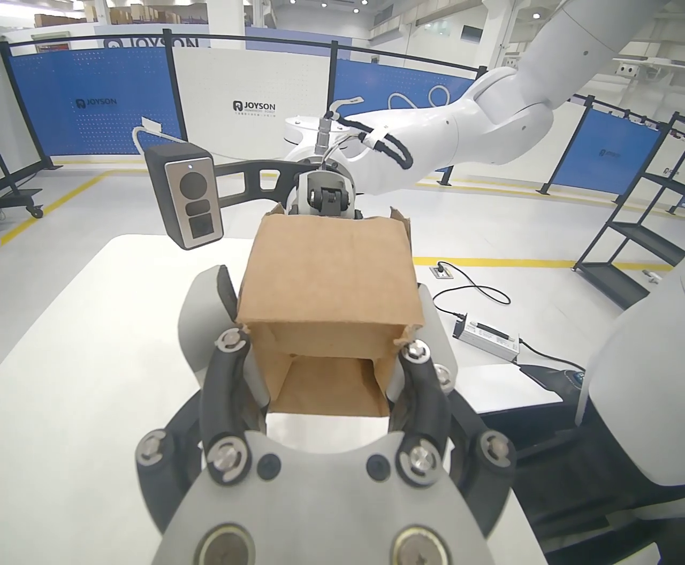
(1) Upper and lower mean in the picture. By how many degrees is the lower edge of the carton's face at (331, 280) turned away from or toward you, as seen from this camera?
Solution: Toward me by 37 deg
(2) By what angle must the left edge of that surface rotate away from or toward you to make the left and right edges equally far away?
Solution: 0 deg
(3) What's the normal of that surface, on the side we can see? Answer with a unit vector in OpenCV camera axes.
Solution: [0.03, -0.60, -0.80]
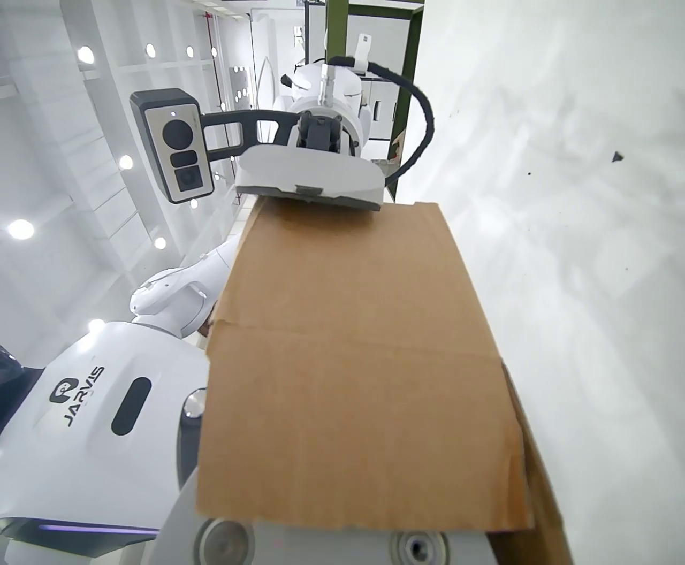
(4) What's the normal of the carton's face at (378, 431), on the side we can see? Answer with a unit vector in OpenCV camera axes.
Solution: [0.06, -0.47, -0.88]
